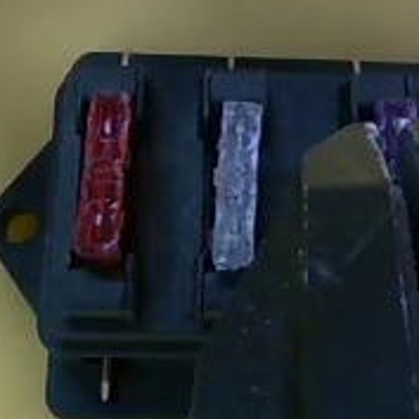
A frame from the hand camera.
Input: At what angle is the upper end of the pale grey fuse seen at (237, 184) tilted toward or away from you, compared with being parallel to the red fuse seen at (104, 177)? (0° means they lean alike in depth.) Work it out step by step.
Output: Ends: upper (241, 101); lower (232, 269)
Axis, lower to upper (right, down, forward): [0.05, -0.97, 0.23]
Other ends: upper (112, 92); lower (96, 265)
Other axis, lower to upper: [0.04, -0.97, 0.25]
Result: 1° toward.
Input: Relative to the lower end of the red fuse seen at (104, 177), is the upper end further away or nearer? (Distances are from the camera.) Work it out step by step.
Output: Ends: upper (112, 92); lower (96, 265)
Axis, lower to upper (right, down, forward): [0.04, -0.97, 0.25]
Result: Further away.
